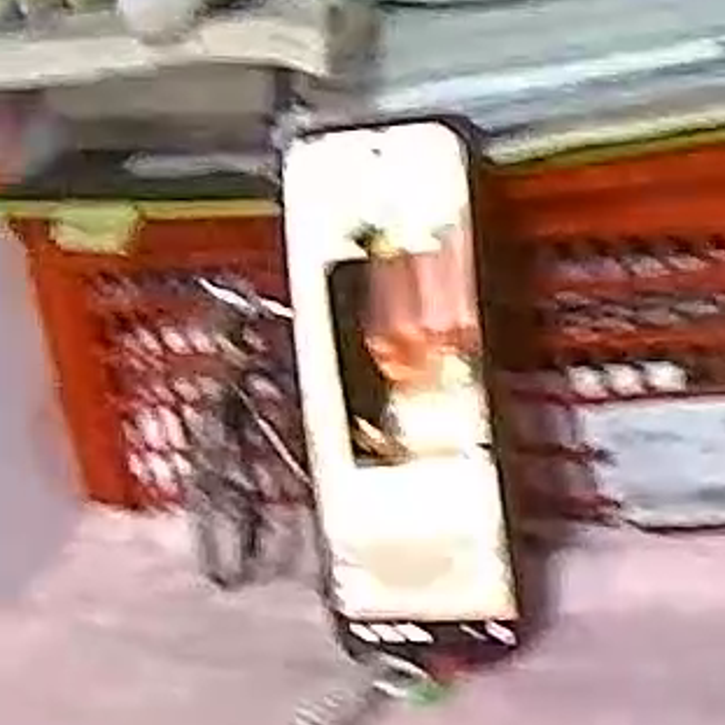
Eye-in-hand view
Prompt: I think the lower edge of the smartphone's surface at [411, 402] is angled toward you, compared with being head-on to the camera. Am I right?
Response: no

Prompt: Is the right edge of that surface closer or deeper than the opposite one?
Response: closer

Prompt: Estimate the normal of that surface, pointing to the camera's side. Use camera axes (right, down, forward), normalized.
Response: [-0.52, 0.14, -0.84]

